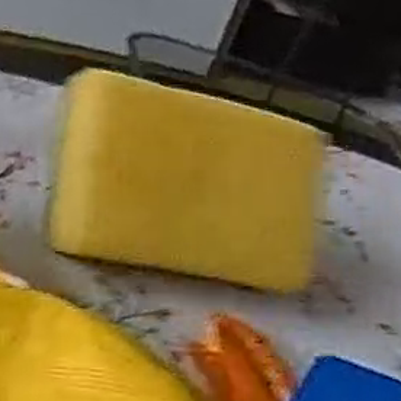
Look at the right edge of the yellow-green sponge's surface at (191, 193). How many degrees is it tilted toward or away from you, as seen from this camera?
Away by 21°
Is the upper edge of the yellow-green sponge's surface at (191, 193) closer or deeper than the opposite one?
Closer
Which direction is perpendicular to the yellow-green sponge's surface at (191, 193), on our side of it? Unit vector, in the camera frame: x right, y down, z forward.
[0.37, 0.22, -0.90]
